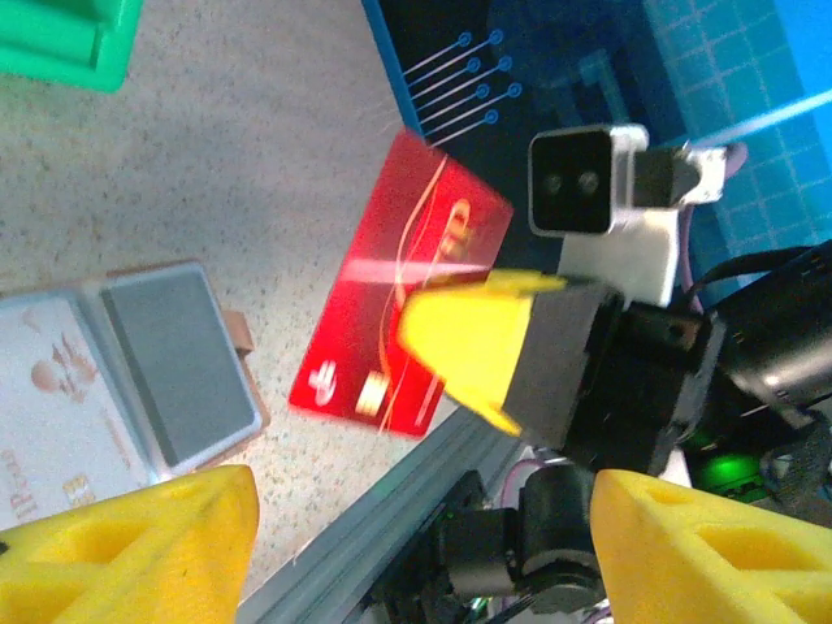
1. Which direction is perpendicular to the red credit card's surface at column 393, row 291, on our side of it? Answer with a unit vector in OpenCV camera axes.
(0.59, 0.20, -0.78)
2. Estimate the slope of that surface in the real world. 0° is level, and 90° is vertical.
38°
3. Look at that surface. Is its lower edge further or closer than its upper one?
further
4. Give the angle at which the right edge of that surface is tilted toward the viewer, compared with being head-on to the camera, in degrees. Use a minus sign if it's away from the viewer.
-34
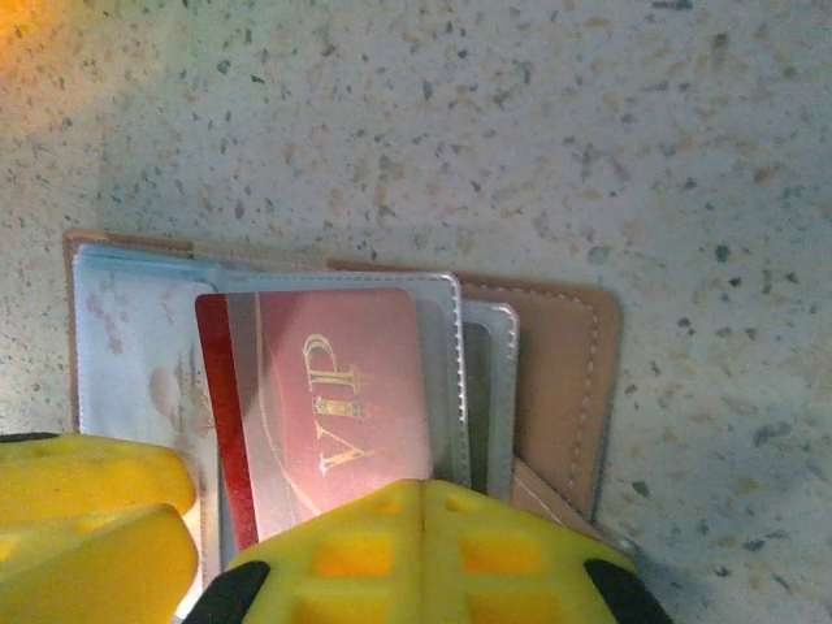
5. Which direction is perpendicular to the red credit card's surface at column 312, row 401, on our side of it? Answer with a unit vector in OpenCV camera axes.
(-0.44, 0.17, -0.88)
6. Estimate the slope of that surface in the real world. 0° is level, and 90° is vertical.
5°
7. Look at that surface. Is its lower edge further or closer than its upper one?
further
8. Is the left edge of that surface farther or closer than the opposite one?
farther
